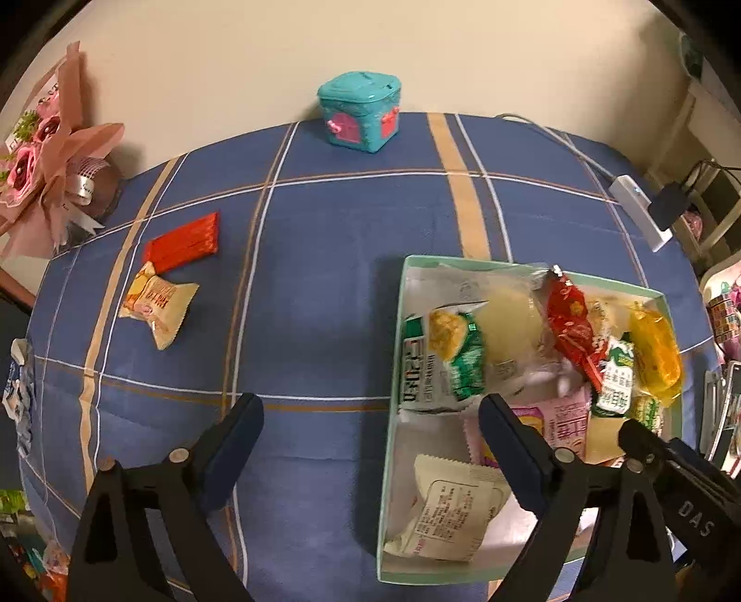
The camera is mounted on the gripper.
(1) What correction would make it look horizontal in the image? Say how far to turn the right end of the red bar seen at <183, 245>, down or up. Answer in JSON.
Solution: {"turn": "down", "degrees": 25}
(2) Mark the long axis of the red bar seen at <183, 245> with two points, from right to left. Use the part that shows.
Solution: <224, 228> and <144, 265>
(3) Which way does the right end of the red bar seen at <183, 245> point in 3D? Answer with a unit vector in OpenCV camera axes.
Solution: (0.97, -0.24, 0.01)
